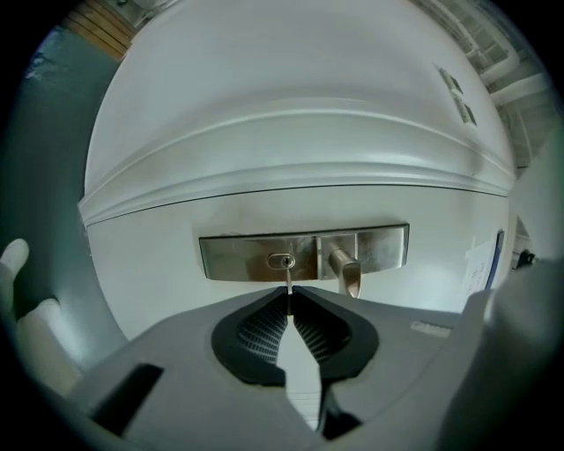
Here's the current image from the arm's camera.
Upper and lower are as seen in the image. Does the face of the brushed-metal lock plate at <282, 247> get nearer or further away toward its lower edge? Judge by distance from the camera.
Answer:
Further away
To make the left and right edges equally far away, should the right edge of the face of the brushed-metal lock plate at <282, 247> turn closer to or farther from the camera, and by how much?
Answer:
Turn it 4 degrees farther from the camera
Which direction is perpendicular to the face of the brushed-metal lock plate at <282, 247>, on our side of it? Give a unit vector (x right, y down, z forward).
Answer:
x=-0.07, y=0.14, z=-0.99
